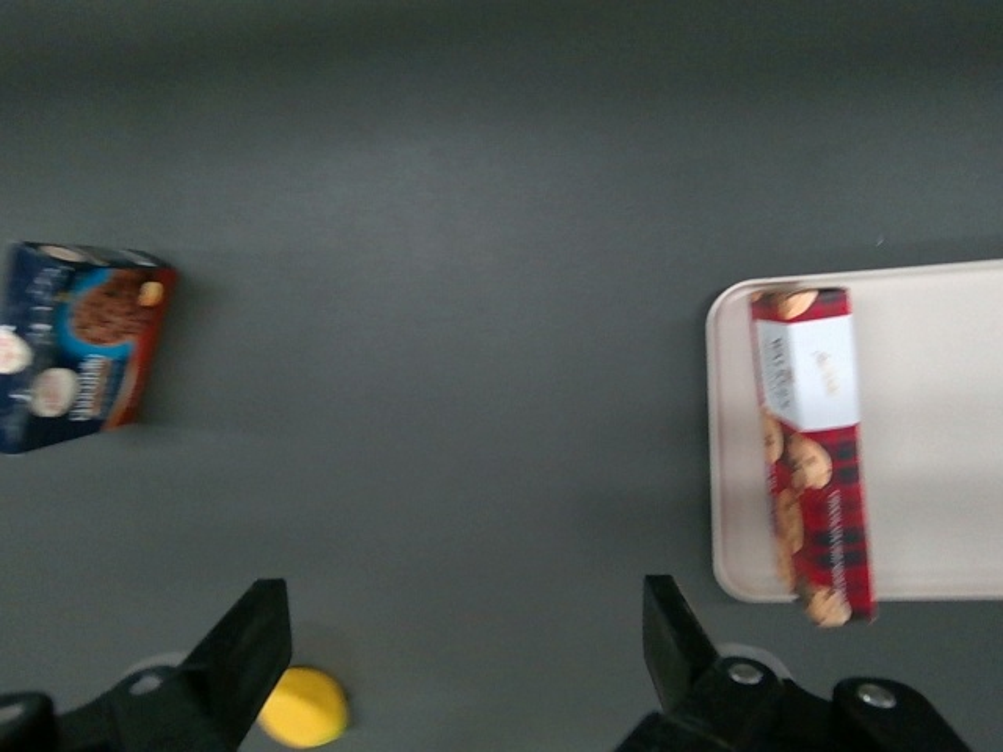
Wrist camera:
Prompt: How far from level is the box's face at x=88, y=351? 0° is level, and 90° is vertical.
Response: 82°

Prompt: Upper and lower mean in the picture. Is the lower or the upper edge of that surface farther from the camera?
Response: The lower edge

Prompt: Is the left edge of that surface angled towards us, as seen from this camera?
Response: Yes

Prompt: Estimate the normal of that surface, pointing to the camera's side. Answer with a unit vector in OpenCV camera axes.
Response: [0.91, 0.37, -0.20]

